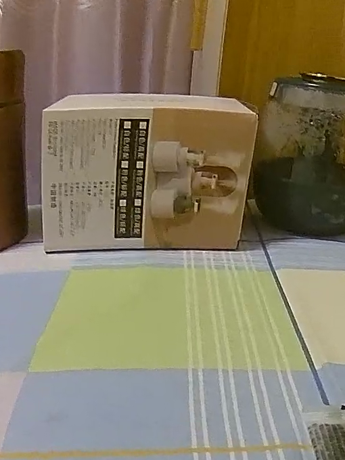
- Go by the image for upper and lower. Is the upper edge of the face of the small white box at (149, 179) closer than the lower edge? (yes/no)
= Yes
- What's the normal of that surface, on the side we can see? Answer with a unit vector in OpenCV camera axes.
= x=0.03, y=0.30, z=-0.95
